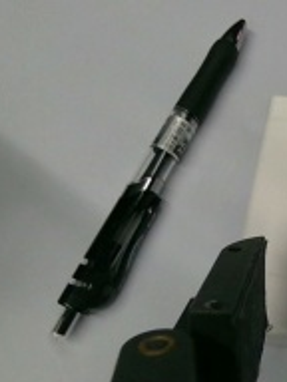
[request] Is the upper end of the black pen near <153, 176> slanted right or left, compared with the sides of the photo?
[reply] right
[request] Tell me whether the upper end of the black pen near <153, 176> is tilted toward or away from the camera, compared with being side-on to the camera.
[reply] away from the camera
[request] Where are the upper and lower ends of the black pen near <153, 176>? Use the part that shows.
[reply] <241, 19> and <64, 338>
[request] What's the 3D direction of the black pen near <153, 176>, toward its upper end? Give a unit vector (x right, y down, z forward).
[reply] x=0.46, y=-0.85, z=0.25
